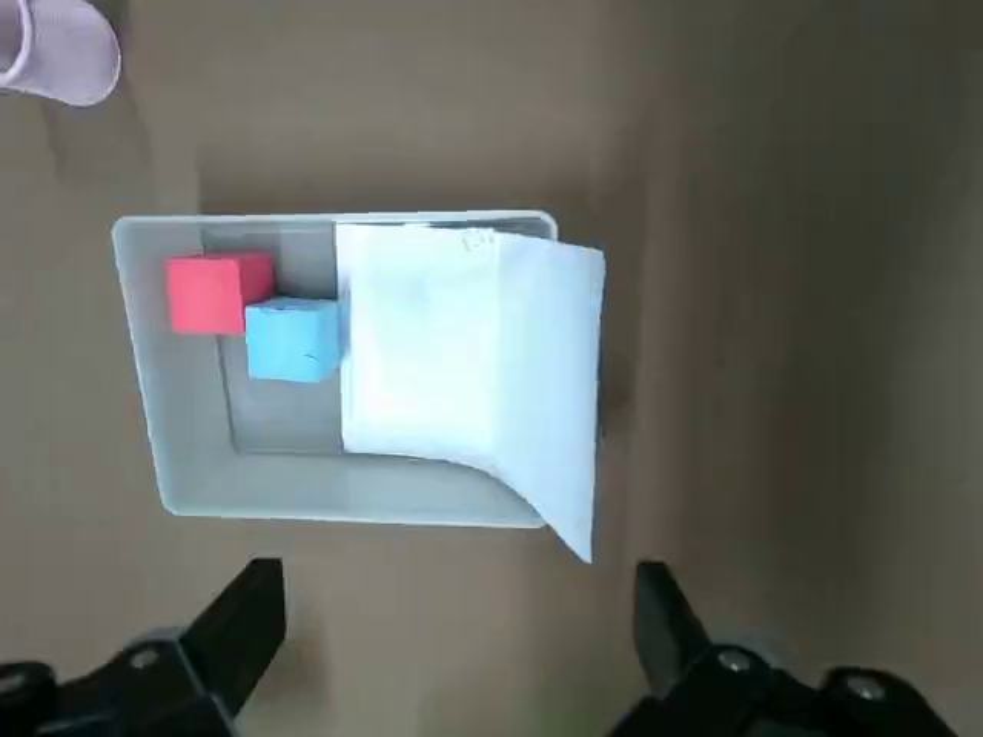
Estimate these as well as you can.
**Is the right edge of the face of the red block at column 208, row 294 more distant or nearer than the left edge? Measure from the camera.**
Nearer

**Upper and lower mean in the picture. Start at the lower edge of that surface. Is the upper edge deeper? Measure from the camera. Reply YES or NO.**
NO

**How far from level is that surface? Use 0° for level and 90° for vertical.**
1°

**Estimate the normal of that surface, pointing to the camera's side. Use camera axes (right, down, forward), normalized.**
x=-0.08, y=0.27, z=-0.96

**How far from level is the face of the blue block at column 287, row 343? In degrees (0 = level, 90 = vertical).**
1°

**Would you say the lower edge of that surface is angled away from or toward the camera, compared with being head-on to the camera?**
Away

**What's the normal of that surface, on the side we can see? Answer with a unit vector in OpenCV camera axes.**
x=-0.07, y=0.25, z=-0.97

